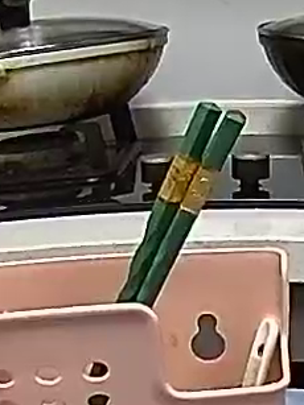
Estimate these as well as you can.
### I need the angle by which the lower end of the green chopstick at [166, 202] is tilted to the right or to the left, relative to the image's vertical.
24 deg to the left.

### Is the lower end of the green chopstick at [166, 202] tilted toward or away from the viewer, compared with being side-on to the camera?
Away from the viewer.

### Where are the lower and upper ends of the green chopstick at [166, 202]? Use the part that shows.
[123, 303] and [212, 103]

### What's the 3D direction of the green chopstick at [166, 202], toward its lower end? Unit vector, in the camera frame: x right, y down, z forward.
x=-0.36, y=0.88, z=0.30

